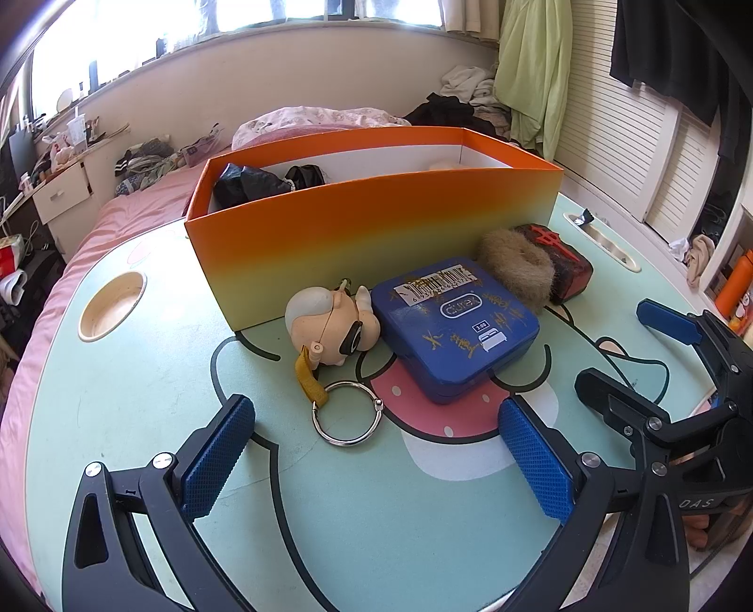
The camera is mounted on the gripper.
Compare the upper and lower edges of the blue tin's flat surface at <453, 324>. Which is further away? upper
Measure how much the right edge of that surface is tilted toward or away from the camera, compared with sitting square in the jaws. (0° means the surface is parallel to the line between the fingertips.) toward by 1°
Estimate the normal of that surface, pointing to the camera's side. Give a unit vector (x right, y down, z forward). (0.00, -0.68, -0.73)
